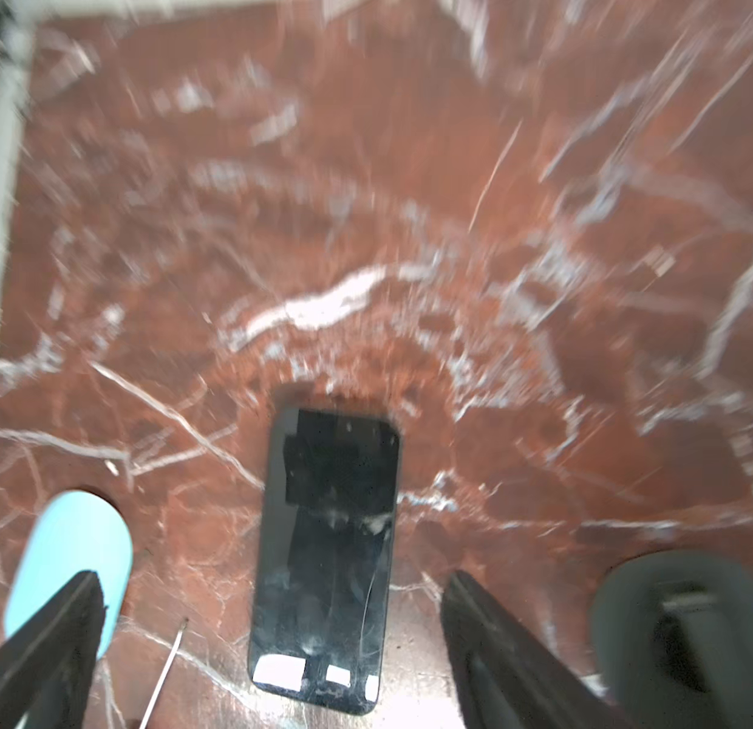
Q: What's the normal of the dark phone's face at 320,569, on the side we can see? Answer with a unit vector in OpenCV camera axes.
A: (0.05, -0.06, -1.00)
